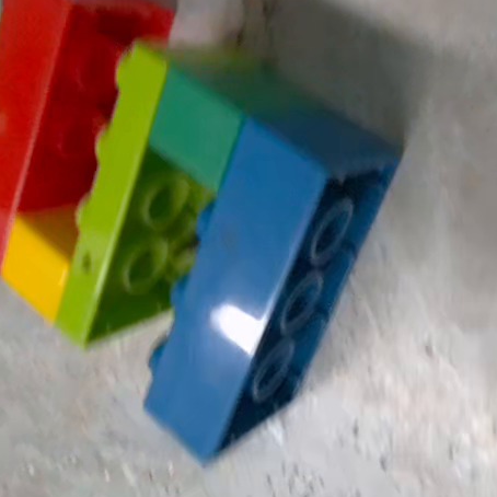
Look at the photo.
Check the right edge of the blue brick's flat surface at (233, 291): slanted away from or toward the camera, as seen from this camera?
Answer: Toward
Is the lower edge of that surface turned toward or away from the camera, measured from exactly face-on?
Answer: Away
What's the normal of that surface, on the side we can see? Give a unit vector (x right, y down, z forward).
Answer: x=-0.55, y=0.21, z=-0.81
